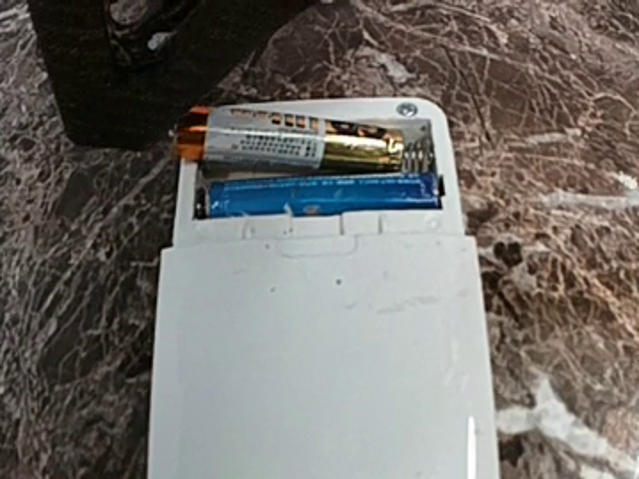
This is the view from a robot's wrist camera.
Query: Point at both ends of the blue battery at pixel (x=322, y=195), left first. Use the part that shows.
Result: (x=206, y=202) and (x=438, y=193)
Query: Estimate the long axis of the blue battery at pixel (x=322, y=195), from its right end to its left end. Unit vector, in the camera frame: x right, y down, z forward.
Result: x=-1.00, y=0.04, z=0.05
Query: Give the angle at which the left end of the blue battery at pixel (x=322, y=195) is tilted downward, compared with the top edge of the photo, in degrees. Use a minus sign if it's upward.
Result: 2
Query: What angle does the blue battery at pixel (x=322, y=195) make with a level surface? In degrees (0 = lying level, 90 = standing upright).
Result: 1 degree.
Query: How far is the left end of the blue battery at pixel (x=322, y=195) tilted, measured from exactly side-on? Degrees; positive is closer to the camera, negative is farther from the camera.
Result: -3
